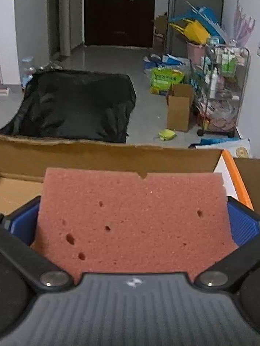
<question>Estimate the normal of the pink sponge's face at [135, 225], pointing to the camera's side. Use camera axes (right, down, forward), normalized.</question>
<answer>[0.09, -0.52, -0.85]</answer>
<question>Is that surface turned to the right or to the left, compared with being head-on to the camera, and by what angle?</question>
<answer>7 deg right</answer>
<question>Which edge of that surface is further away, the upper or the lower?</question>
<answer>Upper</answer>
